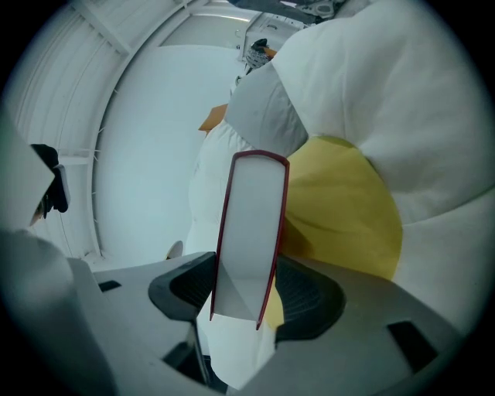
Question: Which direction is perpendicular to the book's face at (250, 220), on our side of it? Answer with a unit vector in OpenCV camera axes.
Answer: x=-0.02, y=-0.13, z=-0.99

